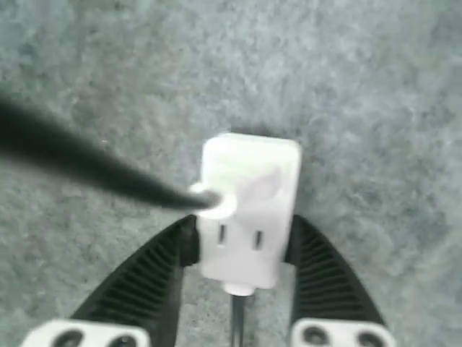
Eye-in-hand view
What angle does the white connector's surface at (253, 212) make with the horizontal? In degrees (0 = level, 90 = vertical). 8°
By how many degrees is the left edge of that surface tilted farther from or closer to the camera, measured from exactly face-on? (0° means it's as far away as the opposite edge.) 5° farther
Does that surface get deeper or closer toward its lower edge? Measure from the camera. deeper
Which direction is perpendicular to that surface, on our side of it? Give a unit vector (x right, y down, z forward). (-0.15, 0.28, -0.95)
